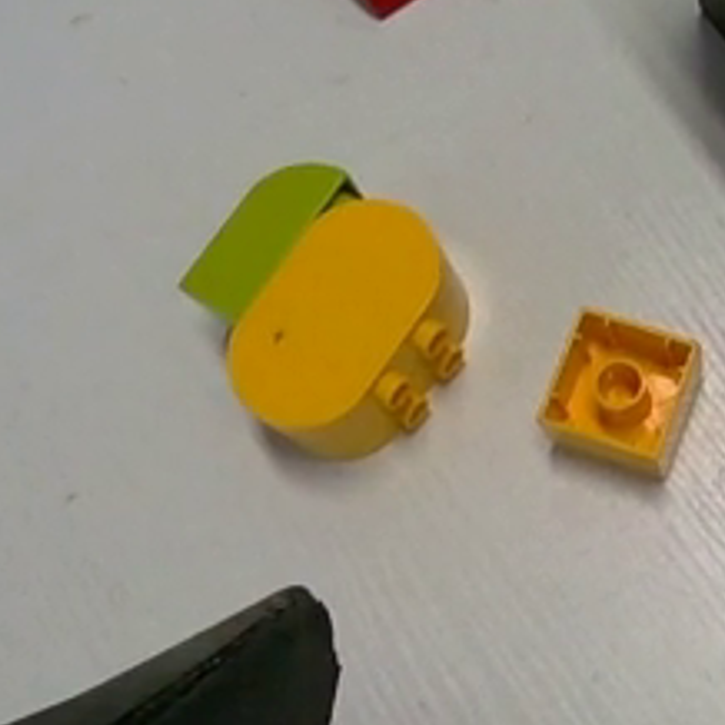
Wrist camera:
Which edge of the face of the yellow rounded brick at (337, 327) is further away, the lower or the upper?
Upper.
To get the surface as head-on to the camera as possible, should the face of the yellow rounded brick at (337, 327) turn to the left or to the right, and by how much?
Turn it right by 19°.
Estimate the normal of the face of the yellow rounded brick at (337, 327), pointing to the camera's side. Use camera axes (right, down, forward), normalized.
(-0.30, -0.31, -0.90)
